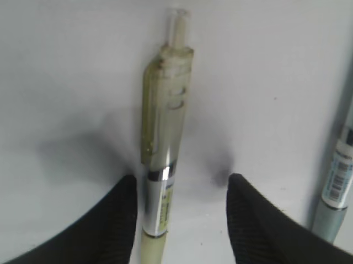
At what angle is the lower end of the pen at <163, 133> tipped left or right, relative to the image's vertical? 5° left
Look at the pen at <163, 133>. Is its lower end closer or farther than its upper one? Farther
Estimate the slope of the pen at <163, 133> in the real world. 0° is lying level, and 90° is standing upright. 3°
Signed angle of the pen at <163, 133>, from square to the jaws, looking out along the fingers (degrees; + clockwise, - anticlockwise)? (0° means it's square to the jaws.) 5
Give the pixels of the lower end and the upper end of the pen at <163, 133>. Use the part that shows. <151, 263> and <174, 8>
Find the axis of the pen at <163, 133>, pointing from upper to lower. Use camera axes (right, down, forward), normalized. (-0.10, 0.87, 0.47)
